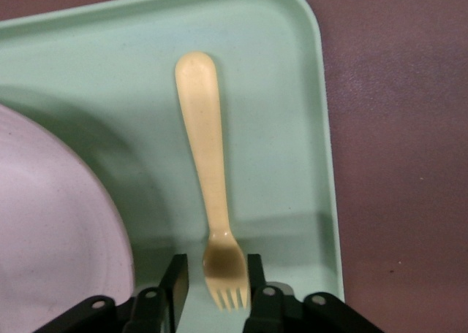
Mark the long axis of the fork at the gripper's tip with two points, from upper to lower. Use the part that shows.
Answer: <193, 51> and <230, 310>
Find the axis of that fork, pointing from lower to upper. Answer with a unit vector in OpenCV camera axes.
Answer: [-0.12, -0.96, -0.25]
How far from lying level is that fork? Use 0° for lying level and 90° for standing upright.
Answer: 3 degrees
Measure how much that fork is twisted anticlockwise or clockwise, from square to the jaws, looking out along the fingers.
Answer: 6 degrees anticlockwise
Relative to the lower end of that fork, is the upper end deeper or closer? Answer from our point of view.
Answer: Closer
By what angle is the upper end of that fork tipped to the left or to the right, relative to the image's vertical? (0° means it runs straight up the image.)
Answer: 8 degrees left
